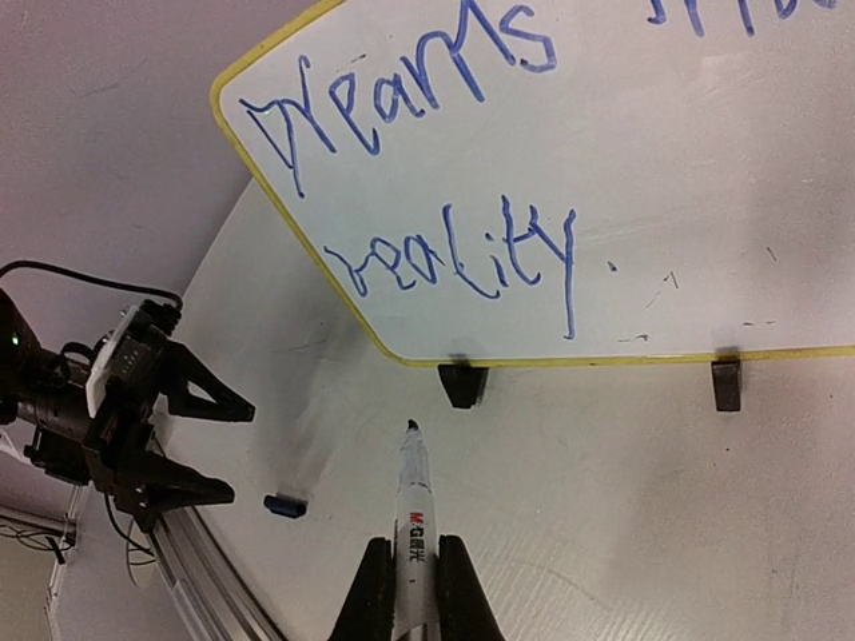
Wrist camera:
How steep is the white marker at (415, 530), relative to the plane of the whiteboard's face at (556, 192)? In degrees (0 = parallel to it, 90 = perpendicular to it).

51 degrees

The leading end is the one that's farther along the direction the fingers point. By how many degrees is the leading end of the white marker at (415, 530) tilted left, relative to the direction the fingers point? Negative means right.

1

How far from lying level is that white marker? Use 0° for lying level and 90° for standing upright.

33 degrees

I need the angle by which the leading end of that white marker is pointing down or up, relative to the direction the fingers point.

Down by 8 degrees

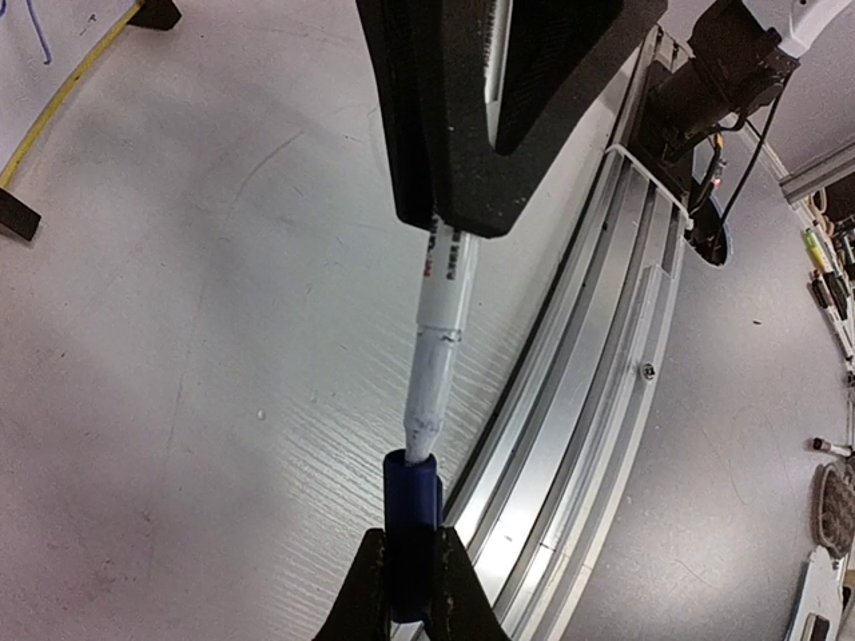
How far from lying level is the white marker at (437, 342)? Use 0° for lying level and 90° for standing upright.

25 degrees

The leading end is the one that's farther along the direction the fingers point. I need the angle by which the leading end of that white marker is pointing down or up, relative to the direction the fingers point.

Up by 70 degrees

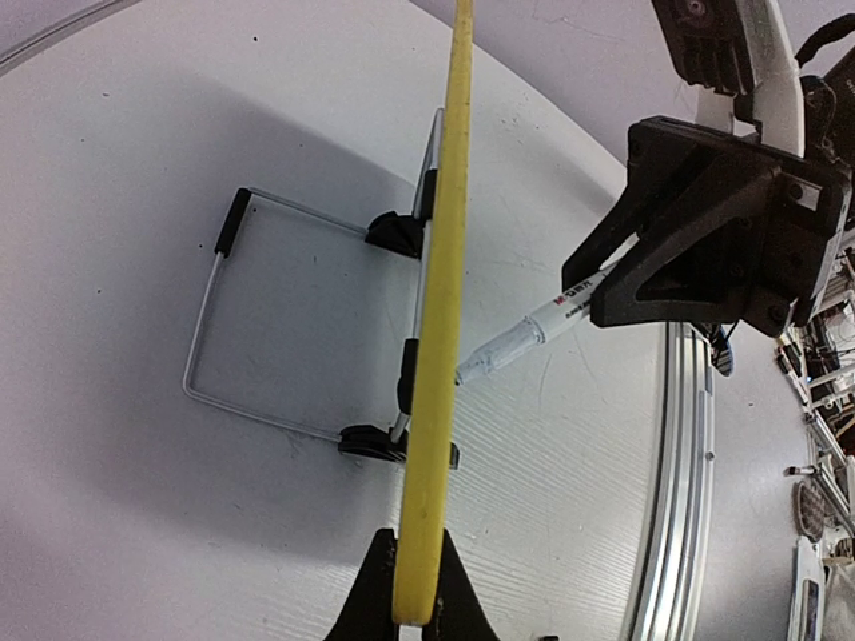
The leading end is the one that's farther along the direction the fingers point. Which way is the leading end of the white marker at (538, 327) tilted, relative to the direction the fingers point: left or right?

Right

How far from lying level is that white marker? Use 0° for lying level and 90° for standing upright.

28 degrees

